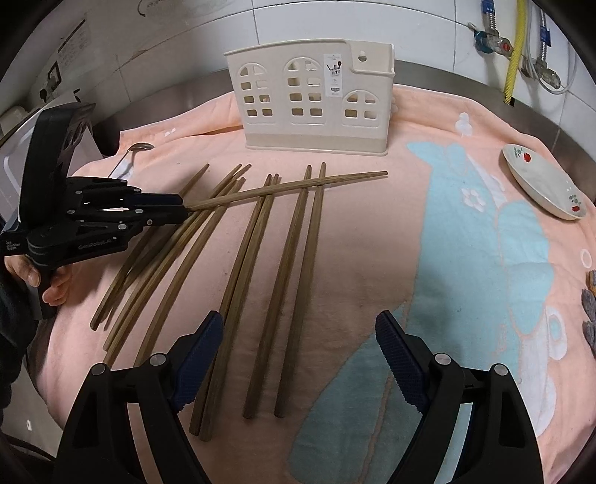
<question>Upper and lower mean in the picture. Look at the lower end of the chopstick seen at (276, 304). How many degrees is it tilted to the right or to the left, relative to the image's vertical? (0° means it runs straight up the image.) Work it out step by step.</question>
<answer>Ends: lower (248, 418); upper (305, 188)
Result: To the left by 14°</answer>
